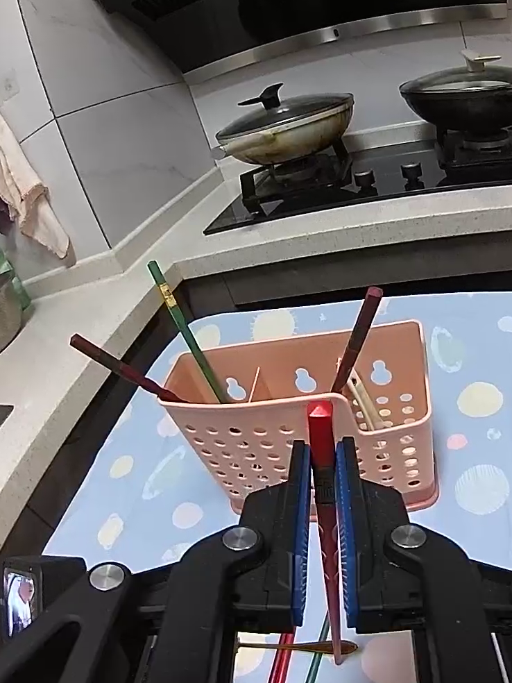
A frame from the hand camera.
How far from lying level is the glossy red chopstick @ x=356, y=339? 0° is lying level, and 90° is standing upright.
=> 62 degrees
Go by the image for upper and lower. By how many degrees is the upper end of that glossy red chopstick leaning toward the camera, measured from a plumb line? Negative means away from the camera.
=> 11
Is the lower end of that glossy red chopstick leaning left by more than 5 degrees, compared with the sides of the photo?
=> Yes
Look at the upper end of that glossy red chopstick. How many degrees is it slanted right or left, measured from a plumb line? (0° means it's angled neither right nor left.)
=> Right by 26 degrees
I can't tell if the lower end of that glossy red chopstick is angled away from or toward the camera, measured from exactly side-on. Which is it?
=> Away
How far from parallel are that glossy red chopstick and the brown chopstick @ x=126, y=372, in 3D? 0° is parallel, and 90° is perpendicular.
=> 50 degrees
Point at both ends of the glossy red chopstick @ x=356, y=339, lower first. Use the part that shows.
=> x=335, y=392 and x=377, y=287
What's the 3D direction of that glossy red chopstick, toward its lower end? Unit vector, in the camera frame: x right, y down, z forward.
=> (-0.12, 0.70, 0.71)
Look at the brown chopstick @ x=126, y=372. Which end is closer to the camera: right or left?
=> Left
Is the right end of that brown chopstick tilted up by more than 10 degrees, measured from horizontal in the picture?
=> No
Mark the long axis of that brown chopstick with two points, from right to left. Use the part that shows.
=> x=183, y=404 and x=71, y=338
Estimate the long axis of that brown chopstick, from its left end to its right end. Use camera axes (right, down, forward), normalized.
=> (0.68, 0.50, 0.54)
